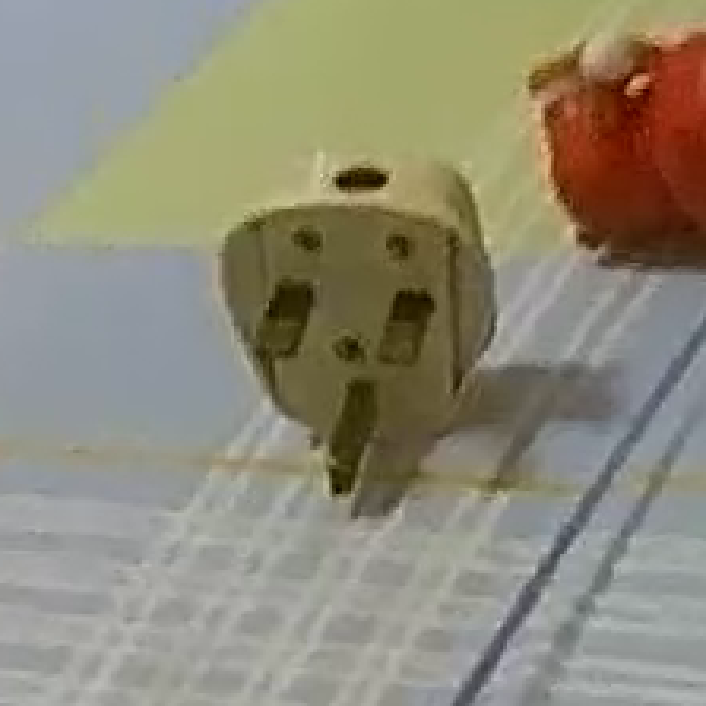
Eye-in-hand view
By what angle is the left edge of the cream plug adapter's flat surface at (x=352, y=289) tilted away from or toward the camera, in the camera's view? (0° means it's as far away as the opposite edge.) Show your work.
Normal (right, down, forward): (-0.21, 0.51, -0.84)
Result: 14° away from the camera
